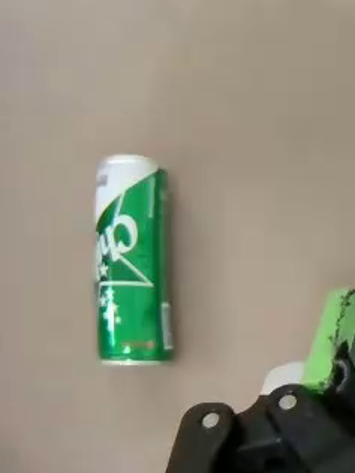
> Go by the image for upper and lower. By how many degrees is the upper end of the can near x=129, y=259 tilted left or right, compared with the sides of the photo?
0°
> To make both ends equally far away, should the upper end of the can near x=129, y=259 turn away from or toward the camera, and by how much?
Turn it toward the camera by 8°
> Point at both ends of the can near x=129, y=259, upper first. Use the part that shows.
x=133, y=155 and x=134, y=364
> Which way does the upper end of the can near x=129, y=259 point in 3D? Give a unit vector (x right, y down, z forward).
(0.01, -0.98, 0.17)
